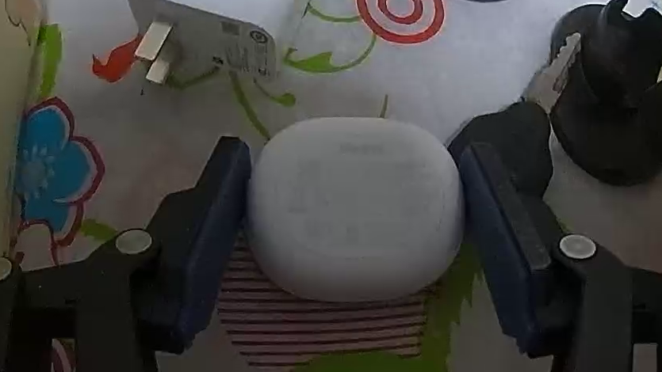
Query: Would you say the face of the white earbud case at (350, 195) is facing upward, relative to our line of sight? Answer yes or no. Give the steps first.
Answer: Normal (right, down, forward): x=-0.01, y=-0.30, z=-0.95
Result: yes
